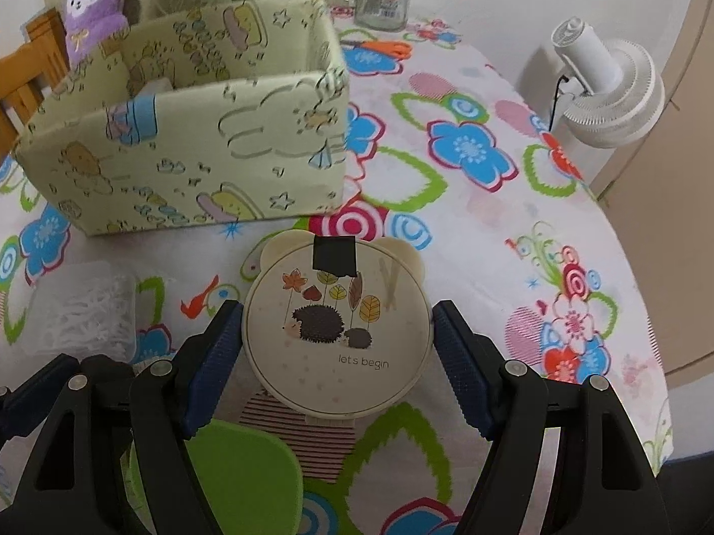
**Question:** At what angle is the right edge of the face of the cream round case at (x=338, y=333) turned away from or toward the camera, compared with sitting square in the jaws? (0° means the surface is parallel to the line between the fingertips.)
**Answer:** 0°.

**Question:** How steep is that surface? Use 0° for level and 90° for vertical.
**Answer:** 2°.

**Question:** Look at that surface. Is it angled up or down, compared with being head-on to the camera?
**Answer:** Up.

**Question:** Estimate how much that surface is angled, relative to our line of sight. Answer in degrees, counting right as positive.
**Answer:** 0

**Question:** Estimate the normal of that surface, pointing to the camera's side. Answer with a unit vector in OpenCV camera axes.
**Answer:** x=0.06, y=-0.41, z=-0.91

